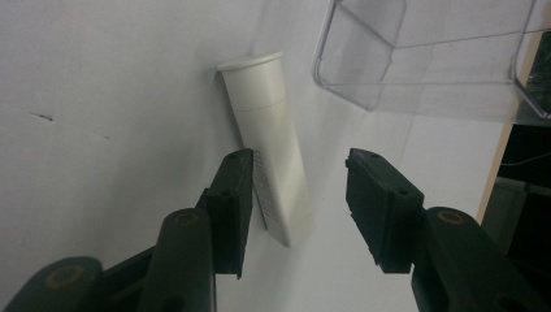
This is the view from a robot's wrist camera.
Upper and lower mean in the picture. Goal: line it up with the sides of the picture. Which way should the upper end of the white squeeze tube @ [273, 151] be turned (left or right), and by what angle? Turn it 14 degrees right
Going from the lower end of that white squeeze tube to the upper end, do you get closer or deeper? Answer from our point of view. Closer
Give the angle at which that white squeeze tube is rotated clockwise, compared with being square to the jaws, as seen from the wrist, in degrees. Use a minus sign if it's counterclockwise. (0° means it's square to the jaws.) -13
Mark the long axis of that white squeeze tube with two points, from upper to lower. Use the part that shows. [249, 57] and [296, 244]
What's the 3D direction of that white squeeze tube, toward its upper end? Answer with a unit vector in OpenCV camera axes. [-0.22, -0.88, -0.41]
